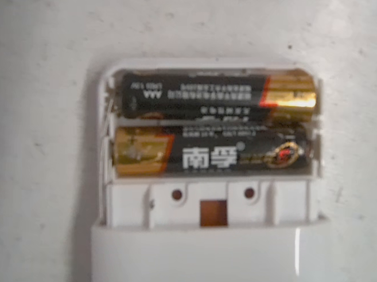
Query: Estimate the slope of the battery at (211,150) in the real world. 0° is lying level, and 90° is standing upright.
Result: 4 degrees
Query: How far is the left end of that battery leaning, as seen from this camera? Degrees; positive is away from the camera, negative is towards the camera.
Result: -6
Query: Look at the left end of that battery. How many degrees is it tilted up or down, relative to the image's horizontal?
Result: 1 degree down
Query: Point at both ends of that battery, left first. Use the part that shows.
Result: (113,153) and (311,148)
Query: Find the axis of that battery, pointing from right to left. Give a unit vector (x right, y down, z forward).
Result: x=-1.00, y=0.03, z=-0.04
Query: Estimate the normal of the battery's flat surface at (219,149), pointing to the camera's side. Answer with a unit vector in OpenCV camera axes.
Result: x=0.04, y=-0.06, z=-1.00
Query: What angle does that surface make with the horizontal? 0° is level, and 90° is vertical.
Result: 8 degrees
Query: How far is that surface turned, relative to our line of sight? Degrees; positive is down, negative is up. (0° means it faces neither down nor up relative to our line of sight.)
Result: -2
